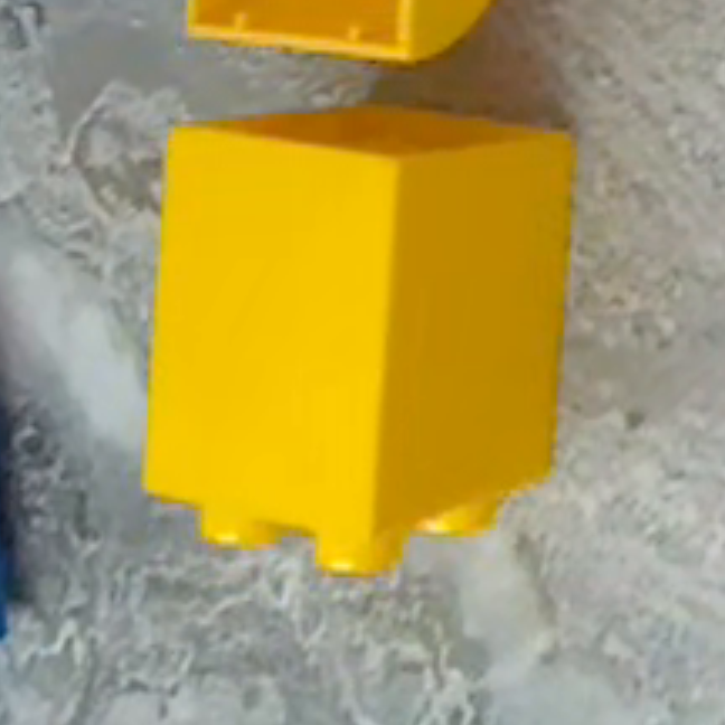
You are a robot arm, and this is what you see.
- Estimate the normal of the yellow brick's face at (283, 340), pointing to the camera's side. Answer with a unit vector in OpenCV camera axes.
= (-0.64, 0.15, -0.76)
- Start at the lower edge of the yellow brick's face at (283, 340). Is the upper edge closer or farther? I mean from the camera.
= closer
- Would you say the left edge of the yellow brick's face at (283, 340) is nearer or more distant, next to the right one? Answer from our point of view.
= more distant
